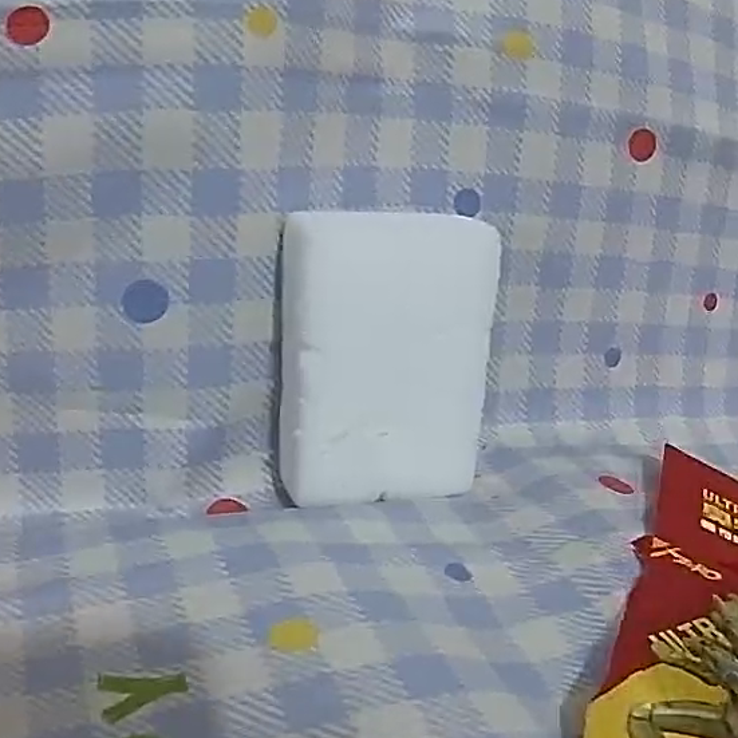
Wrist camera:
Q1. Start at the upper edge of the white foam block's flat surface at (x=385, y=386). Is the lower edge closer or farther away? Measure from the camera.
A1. farther away

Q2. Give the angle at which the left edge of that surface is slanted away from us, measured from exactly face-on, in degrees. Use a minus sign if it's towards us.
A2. -20

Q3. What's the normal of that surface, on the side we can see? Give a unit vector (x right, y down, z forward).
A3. x=0.31, y=0.31, z=-0.90

